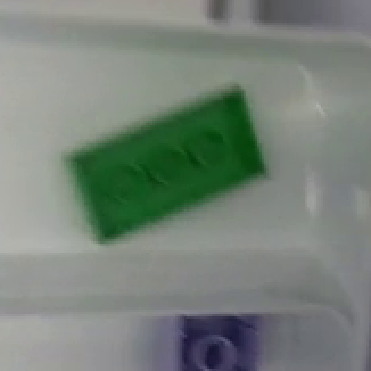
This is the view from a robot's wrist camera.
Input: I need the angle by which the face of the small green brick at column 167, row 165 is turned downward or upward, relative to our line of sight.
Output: Up by 3 degrees.
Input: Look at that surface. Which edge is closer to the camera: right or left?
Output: Left.
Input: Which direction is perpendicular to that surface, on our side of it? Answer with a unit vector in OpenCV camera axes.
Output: x=0.29, y=-0.03, z=-0.96
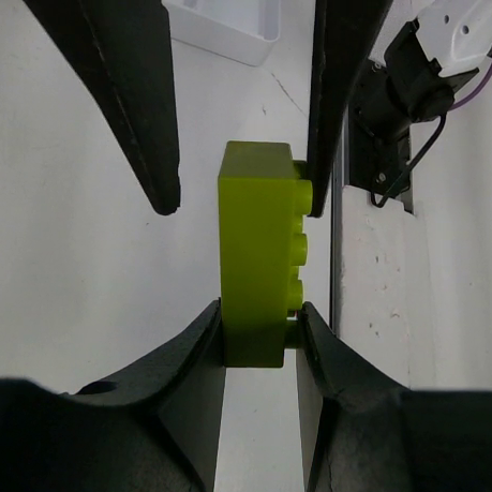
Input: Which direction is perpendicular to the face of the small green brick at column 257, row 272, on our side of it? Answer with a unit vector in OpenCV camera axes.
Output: x=-0.04, y=0.51, z=-0.86
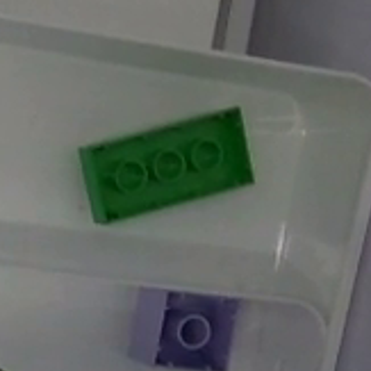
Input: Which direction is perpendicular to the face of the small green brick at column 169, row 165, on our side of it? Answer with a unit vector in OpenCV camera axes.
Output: x=0.43, y=-0.04, z=-0.90
